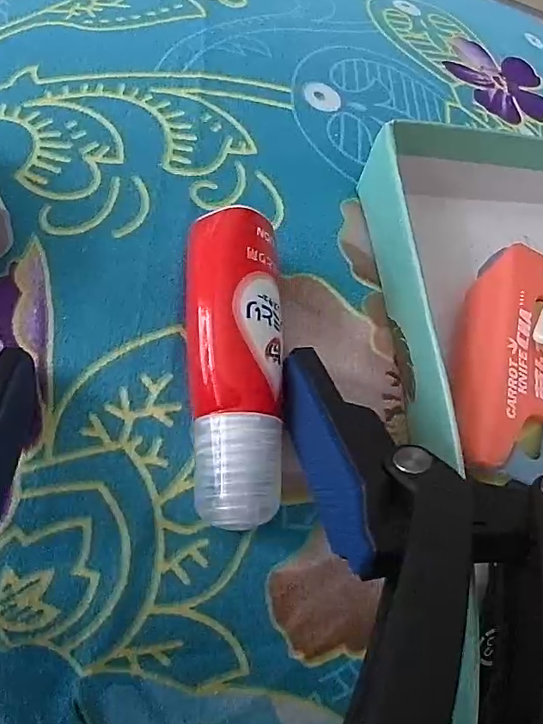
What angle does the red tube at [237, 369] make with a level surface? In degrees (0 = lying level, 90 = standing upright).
10°
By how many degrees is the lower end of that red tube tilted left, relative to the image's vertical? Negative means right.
-1
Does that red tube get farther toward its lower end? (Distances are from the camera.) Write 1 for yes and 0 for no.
0
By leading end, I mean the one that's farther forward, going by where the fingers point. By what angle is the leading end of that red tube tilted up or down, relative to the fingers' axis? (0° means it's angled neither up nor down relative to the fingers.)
Up by 50°
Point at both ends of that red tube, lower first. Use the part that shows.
[237, 531] and [232, 205]
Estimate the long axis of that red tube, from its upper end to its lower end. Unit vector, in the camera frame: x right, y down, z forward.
x=0.04, y=0.98, z=-0.17
